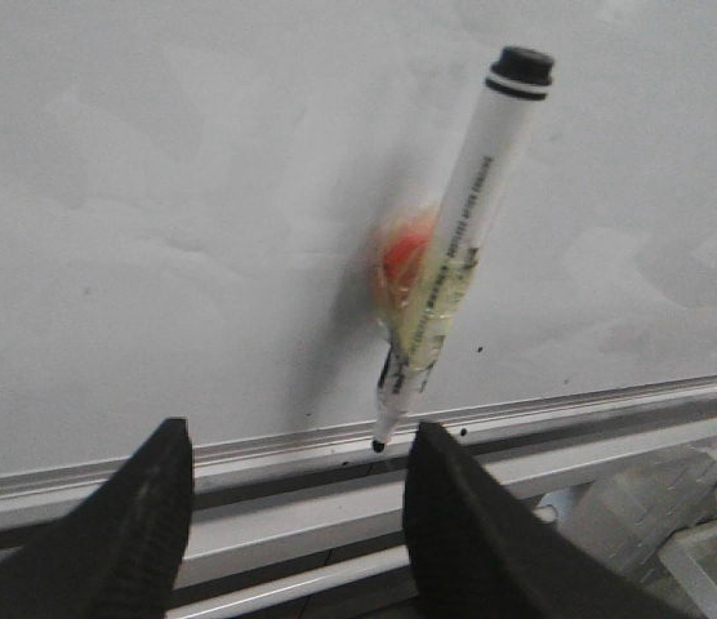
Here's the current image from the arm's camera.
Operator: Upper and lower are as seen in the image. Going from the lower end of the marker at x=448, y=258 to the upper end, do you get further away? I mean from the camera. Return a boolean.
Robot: false
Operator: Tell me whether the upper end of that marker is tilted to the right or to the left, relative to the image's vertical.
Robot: right
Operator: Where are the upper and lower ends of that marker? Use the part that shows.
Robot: x=526, y=48 and x=377, y=452
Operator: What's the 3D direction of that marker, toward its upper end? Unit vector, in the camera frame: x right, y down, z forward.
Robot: (0.25, -0.83, -0.49)
